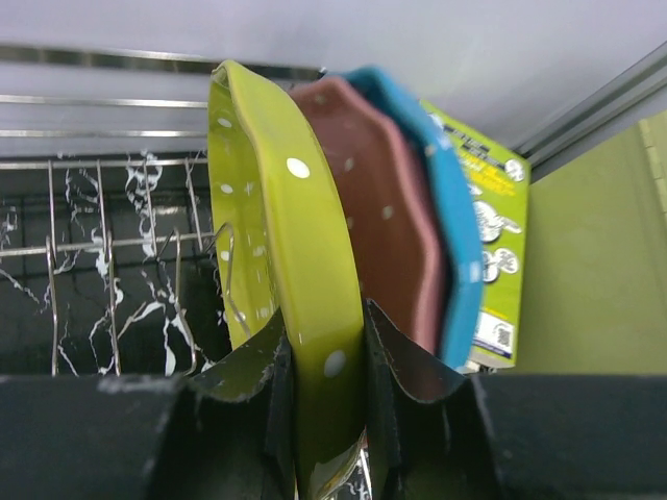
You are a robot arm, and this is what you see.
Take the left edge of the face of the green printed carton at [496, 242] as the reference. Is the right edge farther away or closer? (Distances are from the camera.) Farther away
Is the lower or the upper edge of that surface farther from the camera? Upper
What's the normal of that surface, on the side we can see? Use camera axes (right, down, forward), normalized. x=0.39, y=-0.29, z=-0.87
